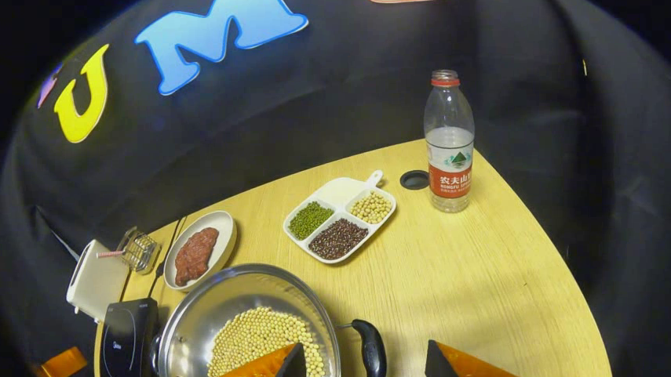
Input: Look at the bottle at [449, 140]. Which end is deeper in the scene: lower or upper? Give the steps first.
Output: Ends: lower [450, 212]; upper [441, 70]
Axis, upper to lower (right, down, forward): (0.22, 0.90, 0.39)
Result: the lower end
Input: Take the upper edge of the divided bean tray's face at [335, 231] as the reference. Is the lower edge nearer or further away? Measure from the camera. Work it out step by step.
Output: Normal (right, down, forward): (-0.36, -0.74, -0.57)
Result: nearer
